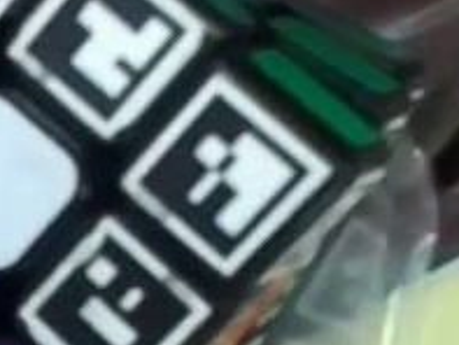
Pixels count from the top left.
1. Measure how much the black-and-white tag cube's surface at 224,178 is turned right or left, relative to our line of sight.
12 degrees left.
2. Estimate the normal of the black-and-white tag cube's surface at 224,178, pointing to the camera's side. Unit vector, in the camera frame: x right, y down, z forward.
[-0.20, 0.00, -0.98]
